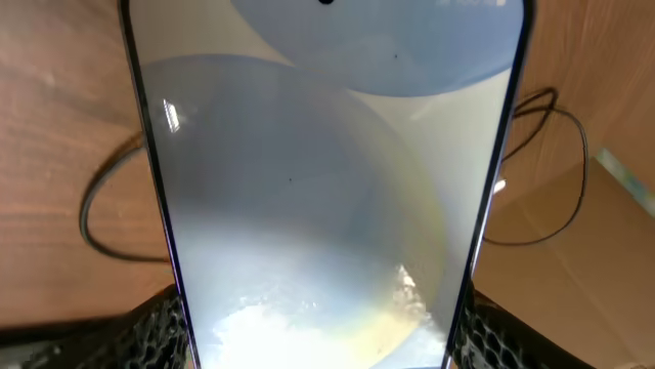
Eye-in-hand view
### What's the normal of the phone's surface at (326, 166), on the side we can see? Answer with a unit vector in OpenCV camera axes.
(-0.01, 0.39, -0.92)

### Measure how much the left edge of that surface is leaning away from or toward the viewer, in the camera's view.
0 degrees

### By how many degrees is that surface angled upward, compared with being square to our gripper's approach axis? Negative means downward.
3

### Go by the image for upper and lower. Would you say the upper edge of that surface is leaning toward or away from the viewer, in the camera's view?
toward the viewer

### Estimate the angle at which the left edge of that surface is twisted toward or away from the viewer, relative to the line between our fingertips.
0 degrees

